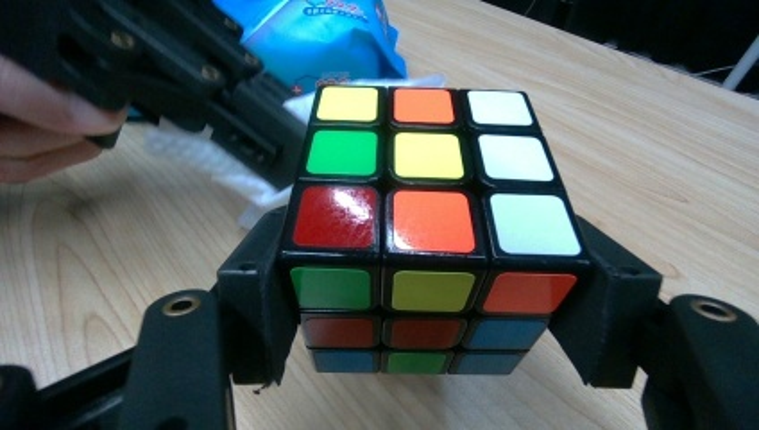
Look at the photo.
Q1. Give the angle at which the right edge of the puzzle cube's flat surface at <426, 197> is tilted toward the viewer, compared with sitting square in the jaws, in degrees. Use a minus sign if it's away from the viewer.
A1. -1

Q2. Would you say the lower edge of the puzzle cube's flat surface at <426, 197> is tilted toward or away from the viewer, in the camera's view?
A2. toward

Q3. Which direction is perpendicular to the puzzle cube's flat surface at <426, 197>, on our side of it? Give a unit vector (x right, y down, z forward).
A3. (0.03, -0.60, -0.80)

